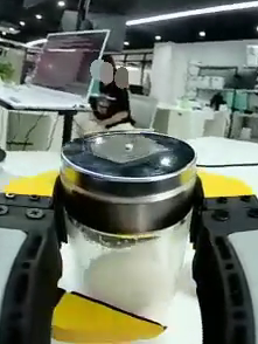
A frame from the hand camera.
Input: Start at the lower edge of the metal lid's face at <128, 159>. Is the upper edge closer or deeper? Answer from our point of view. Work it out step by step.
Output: Normal (right, down, forward): (0.03, -0.86, -0.51)
Result: deeper
